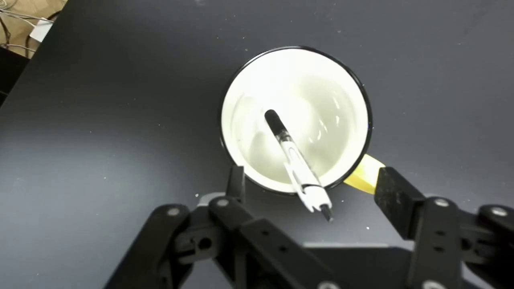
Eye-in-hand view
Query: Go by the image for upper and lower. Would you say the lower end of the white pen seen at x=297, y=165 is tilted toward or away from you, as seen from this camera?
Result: Toward
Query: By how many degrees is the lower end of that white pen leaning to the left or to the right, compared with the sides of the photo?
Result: 27 degrees right
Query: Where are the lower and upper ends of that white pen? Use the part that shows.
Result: x=327, y=223 and x=269, y=109
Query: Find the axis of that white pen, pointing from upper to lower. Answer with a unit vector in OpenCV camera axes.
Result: [0.19, 0.54, -0.82]
